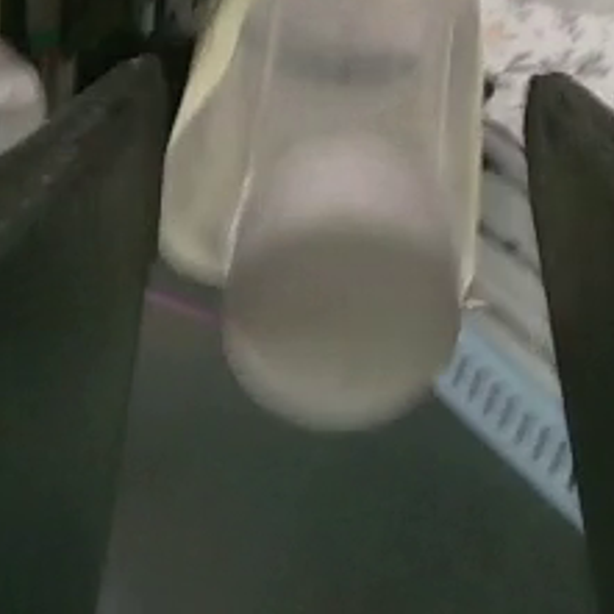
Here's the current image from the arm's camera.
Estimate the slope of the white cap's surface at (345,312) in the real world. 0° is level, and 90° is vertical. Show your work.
Normal (right, down, forward): x=0.00, y=0.49, z=-0.87
Up: x=-0.76, y=0.07, z=-0.65
Result: 53 deg.
